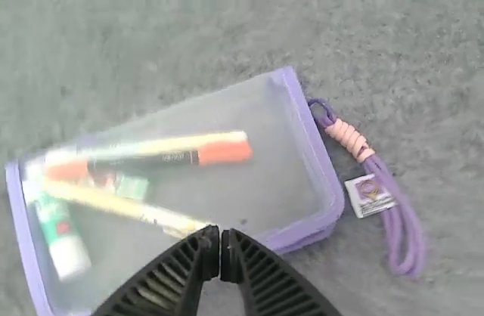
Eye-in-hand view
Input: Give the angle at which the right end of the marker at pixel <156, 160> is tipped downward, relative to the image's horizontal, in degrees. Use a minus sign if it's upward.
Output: -7
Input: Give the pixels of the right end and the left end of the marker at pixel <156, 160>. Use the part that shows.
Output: <252, 150> and <46, 173>
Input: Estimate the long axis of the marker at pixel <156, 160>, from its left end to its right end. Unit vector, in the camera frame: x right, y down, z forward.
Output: x=0.99, y=-0.12, z=0.11
